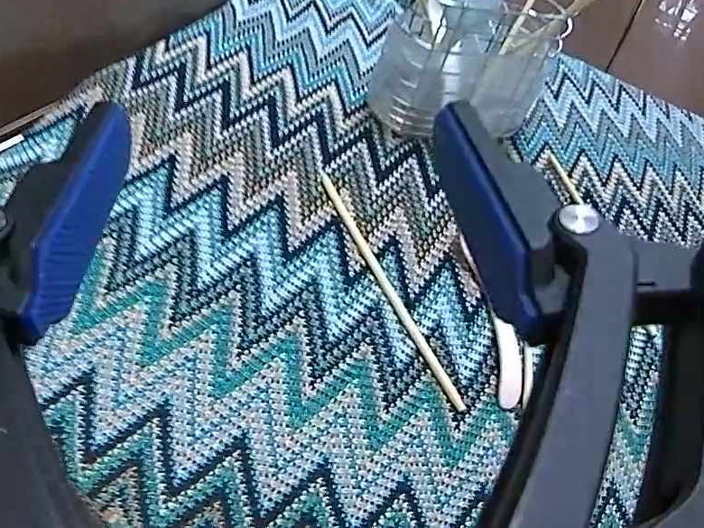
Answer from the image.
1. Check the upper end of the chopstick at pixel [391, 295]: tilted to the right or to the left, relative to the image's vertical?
Left
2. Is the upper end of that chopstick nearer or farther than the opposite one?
Farther
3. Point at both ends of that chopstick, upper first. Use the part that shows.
[320, 173] and [463, 412]
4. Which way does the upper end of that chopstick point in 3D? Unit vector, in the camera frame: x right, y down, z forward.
(-0.44, -0.81, 0.39)
